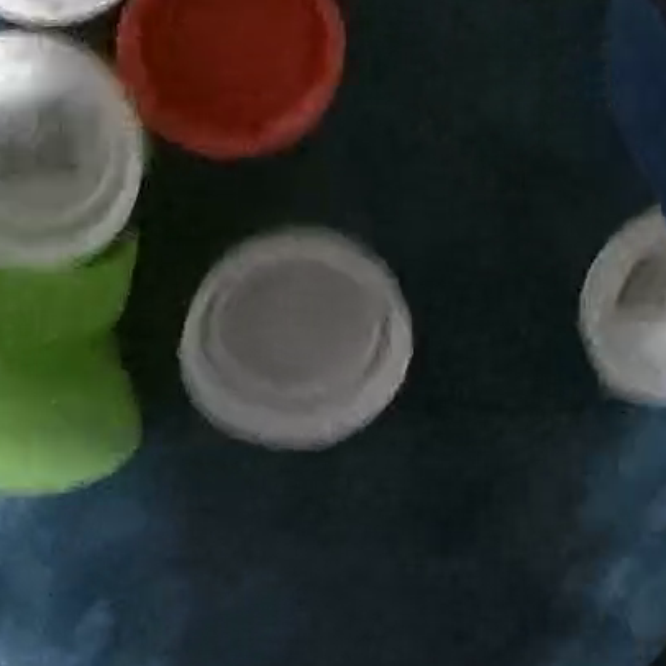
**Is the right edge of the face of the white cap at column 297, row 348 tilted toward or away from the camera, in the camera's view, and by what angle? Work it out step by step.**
Normal (right, down, forward): (0.03, 0.36, -0.93)
Result: 0°

